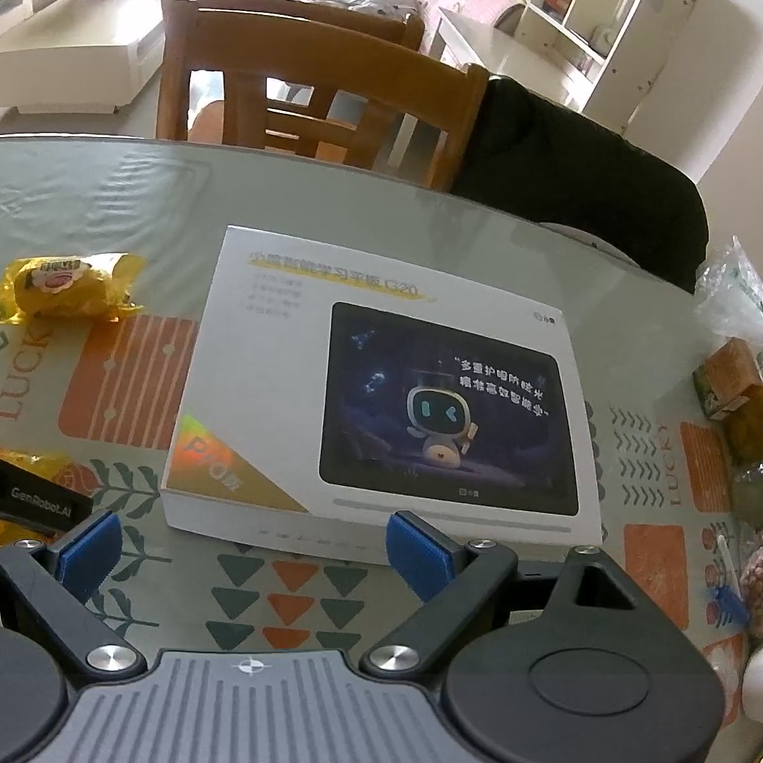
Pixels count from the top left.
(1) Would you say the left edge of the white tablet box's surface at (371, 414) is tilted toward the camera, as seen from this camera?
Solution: yes
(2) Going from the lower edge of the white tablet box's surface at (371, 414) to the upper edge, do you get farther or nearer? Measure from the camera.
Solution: farther
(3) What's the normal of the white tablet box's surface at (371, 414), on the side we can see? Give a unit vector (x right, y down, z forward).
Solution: (0.34, -0.50, -0.80)
